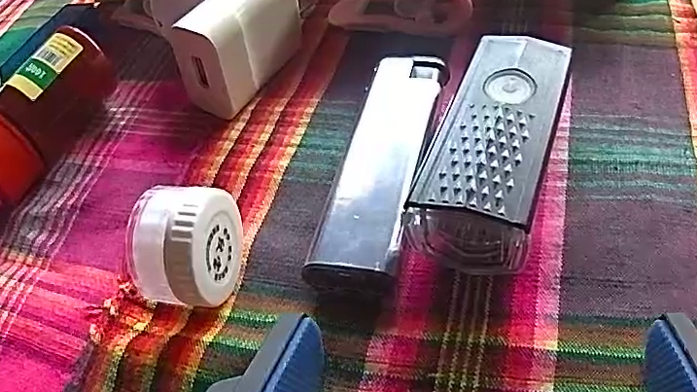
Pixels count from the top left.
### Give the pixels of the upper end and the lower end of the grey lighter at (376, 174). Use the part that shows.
(415, 49) and (339, 300)

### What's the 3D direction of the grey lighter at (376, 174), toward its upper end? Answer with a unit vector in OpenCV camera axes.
x=0.25, y=-0.76, z=0.60

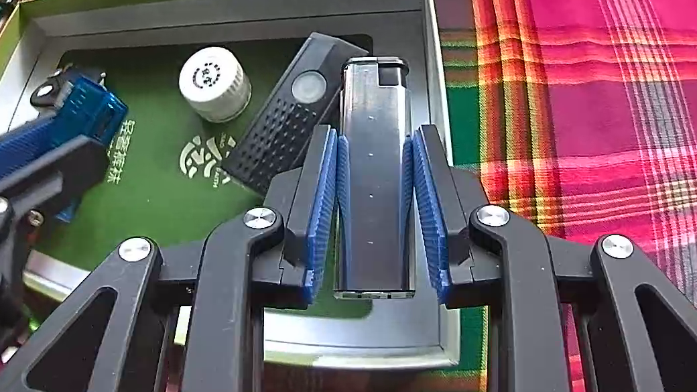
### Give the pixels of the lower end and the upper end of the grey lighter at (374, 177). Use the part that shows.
(375, 296) and (373, 56)

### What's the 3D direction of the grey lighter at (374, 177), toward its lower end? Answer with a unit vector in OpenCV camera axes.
x=-0.02, y=0.96, z=-0.29

